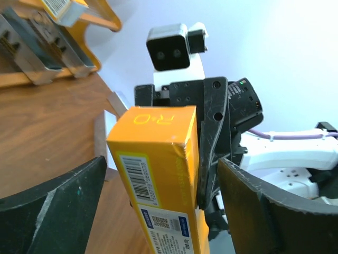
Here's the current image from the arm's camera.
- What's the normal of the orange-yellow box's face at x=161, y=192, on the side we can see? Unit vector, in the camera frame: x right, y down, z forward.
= (-0.26, 0.54, -0.80)
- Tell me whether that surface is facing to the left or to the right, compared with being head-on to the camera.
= To the left
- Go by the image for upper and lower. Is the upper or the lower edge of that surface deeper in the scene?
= The lower edge
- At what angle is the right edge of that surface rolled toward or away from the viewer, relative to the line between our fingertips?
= 15 degrees toward the viewer
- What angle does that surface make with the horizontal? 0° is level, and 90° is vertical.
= 77 degrees
